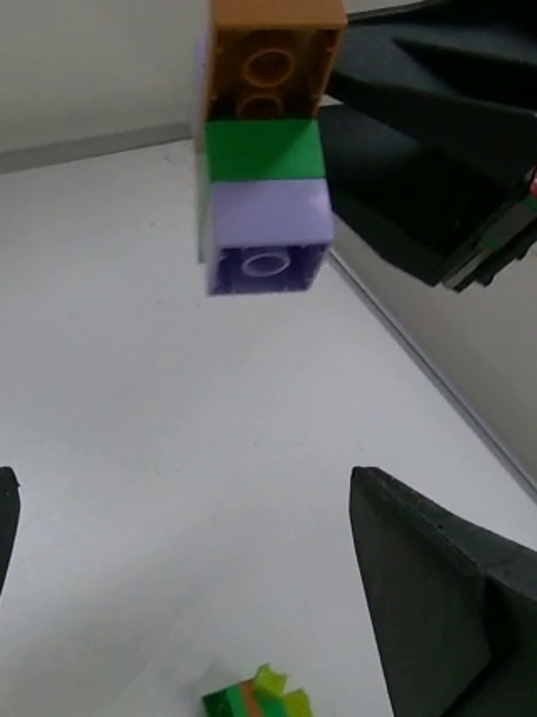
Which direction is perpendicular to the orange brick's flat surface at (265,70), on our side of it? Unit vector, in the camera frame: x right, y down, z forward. x=0.10, y=0.93, z=-0.36
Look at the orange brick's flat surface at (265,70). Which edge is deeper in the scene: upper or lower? lower
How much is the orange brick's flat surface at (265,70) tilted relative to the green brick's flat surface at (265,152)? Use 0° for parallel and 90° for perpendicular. 85°
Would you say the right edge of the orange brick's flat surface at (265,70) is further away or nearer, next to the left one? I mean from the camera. further away
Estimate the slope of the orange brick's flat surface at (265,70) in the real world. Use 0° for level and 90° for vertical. 77°
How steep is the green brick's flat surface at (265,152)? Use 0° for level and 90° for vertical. 35°
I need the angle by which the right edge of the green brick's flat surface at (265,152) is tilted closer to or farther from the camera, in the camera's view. farther by 6°
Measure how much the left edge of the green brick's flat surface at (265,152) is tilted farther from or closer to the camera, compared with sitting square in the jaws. closer by 1°
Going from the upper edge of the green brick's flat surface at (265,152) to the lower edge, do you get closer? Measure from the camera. yes
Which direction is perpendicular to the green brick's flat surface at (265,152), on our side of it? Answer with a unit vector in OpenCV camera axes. x=0.11, y=-0.29, z=-0.95
